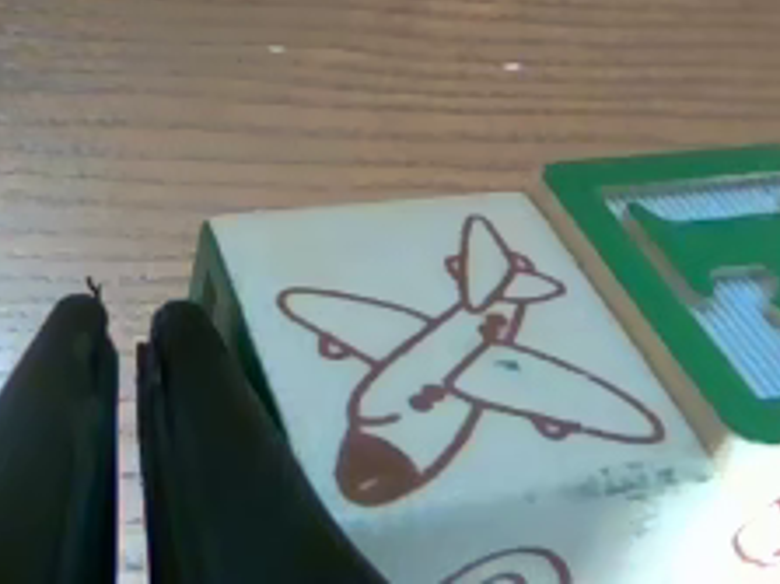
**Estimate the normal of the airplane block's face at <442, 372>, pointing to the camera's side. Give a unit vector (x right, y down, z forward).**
(0.18, -0.63, -0.76)

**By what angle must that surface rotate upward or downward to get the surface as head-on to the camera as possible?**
turn it 36 deg down

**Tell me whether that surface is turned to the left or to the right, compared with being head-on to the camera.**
right

